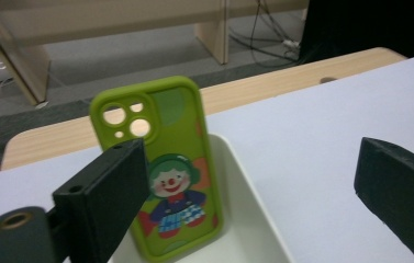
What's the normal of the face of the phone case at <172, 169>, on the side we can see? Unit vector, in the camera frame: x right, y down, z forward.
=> x=0.33, y=0.33, z=-0.89
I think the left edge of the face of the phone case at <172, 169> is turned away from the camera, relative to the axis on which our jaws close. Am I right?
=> no
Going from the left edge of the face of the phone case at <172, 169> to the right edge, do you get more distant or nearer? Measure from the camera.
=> more distant
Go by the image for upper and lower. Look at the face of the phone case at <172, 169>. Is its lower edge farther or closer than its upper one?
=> farther
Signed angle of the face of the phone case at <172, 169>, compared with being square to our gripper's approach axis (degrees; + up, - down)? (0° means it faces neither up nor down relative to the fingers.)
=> -4
